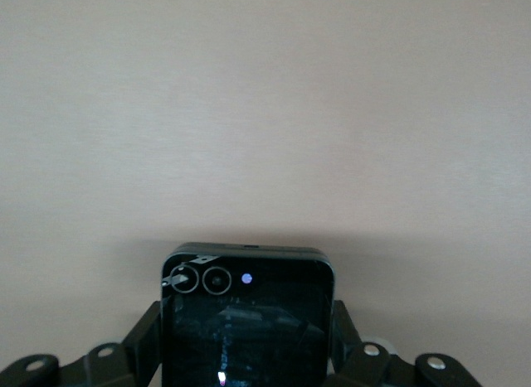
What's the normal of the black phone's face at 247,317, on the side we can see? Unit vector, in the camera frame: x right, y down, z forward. [0.03, 0.06, -1.00]
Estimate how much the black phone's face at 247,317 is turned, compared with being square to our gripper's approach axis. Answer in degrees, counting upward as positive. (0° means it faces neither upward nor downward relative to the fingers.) 2
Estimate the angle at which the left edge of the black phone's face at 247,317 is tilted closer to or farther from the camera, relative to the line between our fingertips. 2 degrees closer to the camera
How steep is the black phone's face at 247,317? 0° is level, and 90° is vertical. 3 degrees
